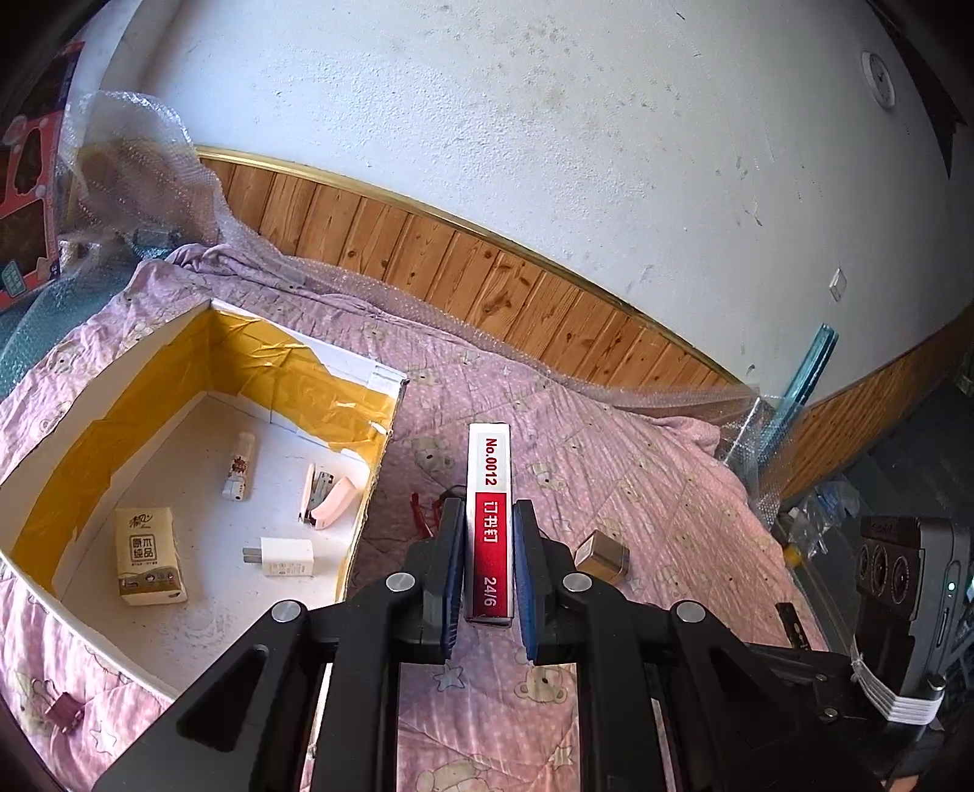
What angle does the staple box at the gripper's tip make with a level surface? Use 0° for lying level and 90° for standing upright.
20°

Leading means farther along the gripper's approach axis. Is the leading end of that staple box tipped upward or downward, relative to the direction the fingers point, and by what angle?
41° up

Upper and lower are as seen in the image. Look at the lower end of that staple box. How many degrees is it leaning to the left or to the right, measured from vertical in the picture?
1° right

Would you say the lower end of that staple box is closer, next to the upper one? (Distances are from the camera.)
Yes

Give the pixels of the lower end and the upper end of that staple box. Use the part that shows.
(x=491, y=626) and (x=487, y=422)

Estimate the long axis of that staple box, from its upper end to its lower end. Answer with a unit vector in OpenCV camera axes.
[0.02, 0.81, -0.59]

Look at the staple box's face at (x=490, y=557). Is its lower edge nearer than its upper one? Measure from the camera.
Yes

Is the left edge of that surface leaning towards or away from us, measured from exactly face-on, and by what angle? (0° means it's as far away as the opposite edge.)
8° away

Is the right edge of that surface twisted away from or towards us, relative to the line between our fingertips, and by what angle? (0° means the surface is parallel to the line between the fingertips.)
9° towards

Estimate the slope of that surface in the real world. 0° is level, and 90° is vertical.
42°

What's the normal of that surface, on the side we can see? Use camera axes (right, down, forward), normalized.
[-0.14, -0.55, -0.82]

